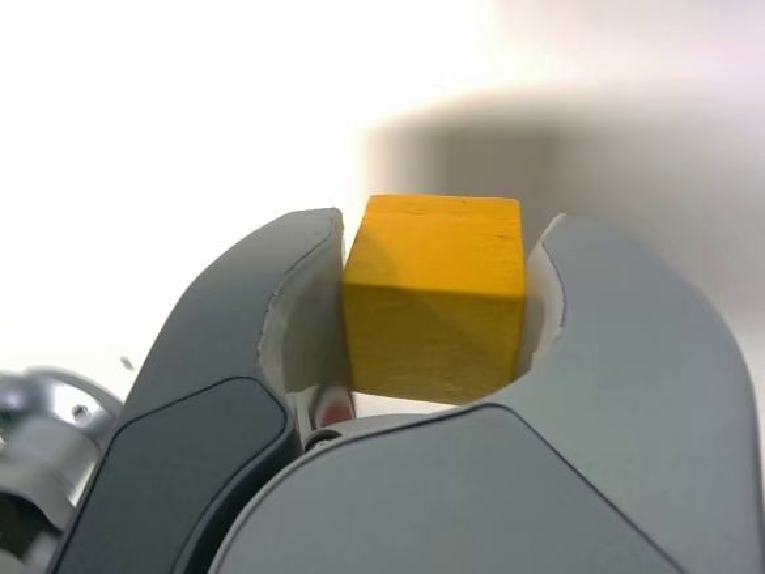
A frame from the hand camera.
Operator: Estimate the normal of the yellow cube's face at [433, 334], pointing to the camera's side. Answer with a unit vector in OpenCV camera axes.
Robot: (-0.17, 0.62, -0.77)
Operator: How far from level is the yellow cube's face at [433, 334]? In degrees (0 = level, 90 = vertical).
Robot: 1 degree
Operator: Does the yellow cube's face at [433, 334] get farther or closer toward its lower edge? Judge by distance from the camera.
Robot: farther
